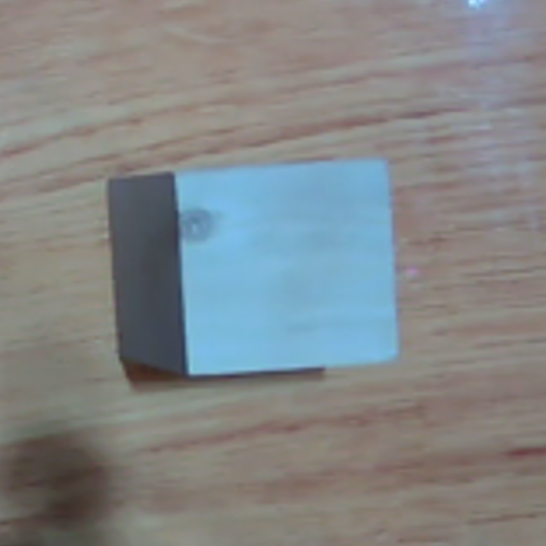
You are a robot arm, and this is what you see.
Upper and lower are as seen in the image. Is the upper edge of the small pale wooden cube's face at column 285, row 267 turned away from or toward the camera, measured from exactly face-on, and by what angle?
toward by 1 deg
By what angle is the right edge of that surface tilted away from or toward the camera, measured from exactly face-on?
away by 25 deg
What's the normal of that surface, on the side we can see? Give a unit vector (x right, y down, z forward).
(0.41, 0.02, -0.91)
